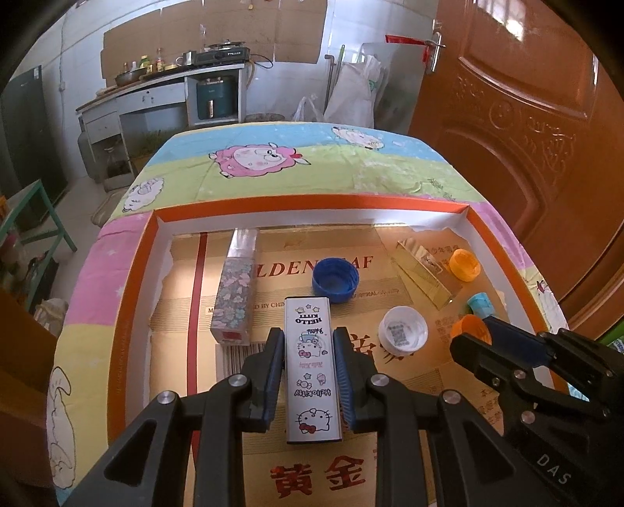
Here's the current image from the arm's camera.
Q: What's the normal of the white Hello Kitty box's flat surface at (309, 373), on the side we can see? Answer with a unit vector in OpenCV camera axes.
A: (0.03, -0.66, -0.75)
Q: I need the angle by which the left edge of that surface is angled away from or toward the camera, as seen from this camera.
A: 1° toward
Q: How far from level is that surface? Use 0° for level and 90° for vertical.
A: 5°
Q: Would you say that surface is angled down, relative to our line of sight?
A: No
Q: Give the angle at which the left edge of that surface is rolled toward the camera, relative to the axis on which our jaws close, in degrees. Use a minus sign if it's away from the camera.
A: 0
